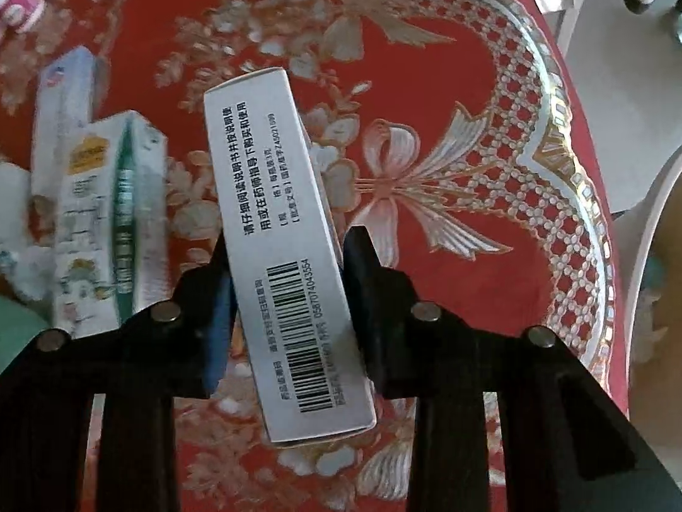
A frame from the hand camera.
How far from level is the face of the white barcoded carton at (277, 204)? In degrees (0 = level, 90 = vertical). 8°
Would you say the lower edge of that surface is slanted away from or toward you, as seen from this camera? Toward me
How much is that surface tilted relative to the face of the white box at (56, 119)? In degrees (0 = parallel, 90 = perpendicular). 8°
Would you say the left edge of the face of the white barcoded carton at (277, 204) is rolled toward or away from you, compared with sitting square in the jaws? Away from me
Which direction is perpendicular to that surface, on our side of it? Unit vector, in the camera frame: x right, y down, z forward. [-0.05, -0.10, -0.99]
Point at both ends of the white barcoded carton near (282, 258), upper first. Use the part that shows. (248, 72) and (319, 440)
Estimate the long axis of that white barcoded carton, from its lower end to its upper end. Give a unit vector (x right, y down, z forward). [-0.23, -0.96, 0.13]
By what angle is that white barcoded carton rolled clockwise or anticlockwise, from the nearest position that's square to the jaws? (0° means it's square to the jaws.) 14° anticlockwise
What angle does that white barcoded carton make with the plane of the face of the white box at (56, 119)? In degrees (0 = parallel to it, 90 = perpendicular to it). 2°
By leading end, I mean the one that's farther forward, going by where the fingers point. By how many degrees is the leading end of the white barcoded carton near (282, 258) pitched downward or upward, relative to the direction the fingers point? 49° upward
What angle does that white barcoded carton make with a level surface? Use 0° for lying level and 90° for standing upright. 2°
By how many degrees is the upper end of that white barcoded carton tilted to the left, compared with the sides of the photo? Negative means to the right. 11
